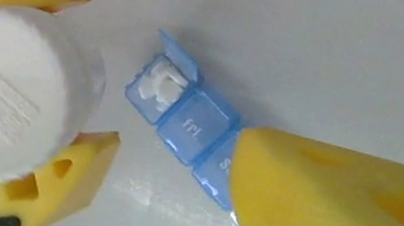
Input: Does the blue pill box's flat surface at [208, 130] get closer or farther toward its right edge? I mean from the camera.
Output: Closer.
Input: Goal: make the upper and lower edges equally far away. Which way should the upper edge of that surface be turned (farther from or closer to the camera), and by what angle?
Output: Turn it 2° farther from the camera.
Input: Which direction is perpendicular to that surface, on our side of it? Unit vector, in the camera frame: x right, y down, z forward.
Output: (-0.21, 0.00, -0.98)
